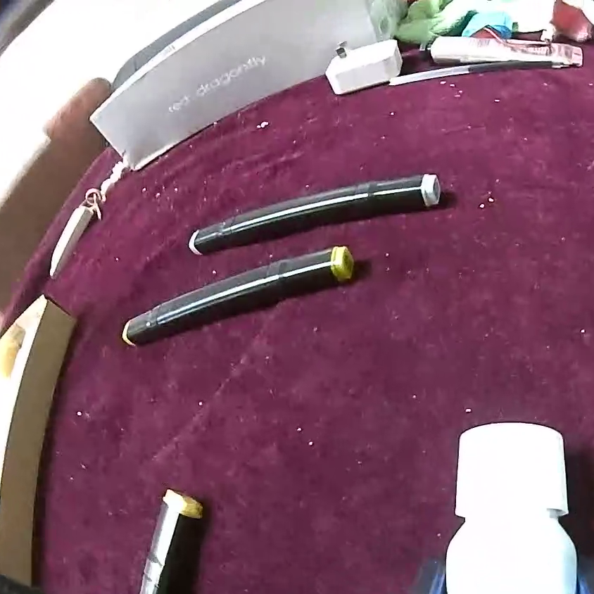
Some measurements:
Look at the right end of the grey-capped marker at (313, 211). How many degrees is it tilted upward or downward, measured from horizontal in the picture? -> upward by 13 deg
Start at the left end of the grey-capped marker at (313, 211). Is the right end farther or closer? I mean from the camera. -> closer
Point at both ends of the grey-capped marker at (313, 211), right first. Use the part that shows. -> (442, 190) and (188, 249)
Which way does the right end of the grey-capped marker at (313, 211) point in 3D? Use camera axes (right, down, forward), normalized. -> (0.83, -0.10, -0.55)
